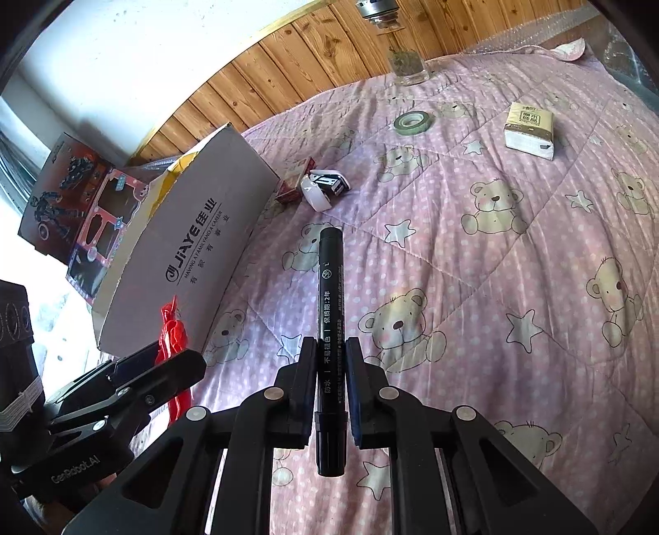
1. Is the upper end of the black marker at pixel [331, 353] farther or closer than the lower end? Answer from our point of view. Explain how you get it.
Ends: upper [331, 227]; lower [330, 476]
Axis, lower to upper (right, down, forward): [0.00, -0.89, 0.46]
Result: farther
